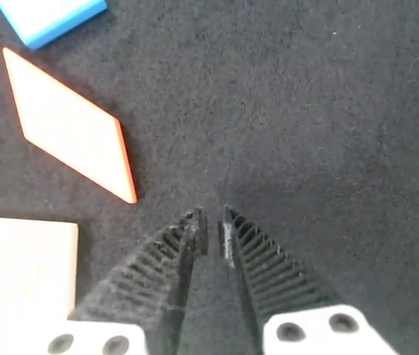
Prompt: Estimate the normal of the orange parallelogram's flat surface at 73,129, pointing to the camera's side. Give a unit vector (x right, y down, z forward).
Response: (0.03, 0.08, -1.00)

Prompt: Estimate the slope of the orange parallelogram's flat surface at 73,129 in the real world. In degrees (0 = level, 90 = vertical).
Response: 1°

